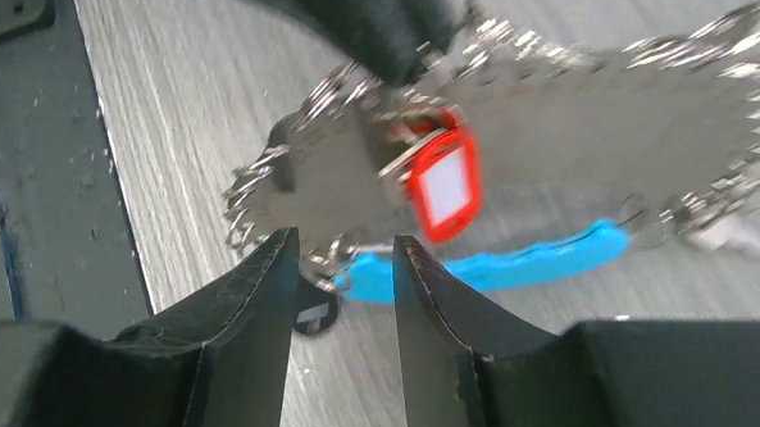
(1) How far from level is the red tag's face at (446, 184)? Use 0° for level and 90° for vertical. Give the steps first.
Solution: Normal (right, down, forward): (0.41, 0.55, -0.73)
Up: (-0.04, -0.21, -0.98)
Result: 55 degrees.
